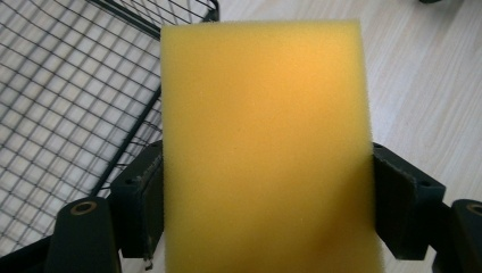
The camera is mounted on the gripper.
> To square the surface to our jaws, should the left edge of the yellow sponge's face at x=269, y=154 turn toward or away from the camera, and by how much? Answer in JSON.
{"turn": "away", "degrees": 1}
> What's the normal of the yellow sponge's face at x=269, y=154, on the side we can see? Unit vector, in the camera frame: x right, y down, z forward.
[0.02, -0.04, -1.00]
